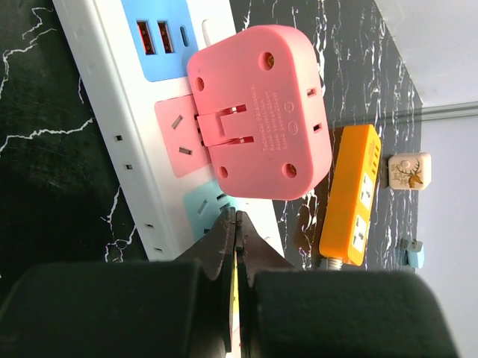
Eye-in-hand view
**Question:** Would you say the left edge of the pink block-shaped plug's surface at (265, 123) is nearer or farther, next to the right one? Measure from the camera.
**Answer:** farther

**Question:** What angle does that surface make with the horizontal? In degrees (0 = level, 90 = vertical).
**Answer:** 88°

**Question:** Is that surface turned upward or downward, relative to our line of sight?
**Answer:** down

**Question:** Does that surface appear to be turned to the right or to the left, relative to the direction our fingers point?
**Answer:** left

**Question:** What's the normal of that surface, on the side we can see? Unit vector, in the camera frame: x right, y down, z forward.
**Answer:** x=-0.60, y=0.35, z=-0.72

